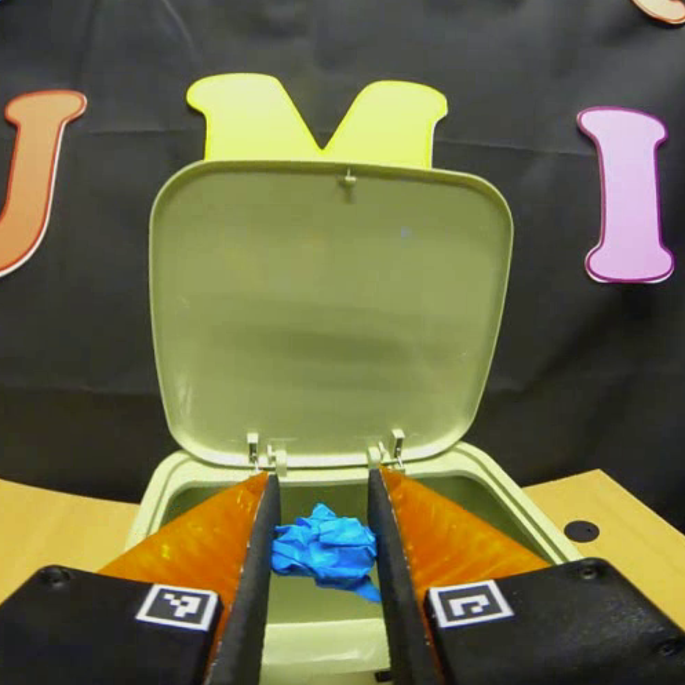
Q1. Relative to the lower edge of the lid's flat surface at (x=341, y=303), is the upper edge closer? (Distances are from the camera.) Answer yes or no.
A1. Yes

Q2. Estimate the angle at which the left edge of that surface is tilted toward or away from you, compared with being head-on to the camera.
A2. Toward by 8°

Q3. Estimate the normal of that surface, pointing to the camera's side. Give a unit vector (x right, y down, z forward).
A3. x=0.13, y=0.40, z=-0.91

